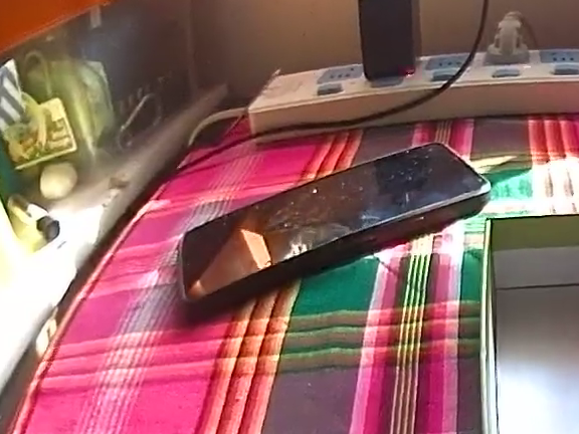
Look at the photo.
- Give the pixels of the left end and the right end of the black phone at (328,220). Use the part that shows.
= (179,285) and (484,168)
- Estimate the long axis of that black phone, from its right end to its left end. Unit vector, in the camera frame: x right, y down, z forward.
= (-0.94, 0.32, -0.07)
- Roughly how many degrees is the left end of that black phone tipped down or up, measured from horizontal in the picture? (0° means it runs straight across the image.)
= 21° down
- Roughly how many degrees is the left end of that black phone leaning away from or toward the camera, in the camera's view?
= 8° toward
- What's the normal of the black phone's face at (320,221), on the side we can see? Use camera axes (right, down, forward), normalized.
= (-0.26, -0.85, -0.47)
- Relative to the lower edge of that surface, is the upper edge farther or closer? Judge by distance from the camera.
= farther
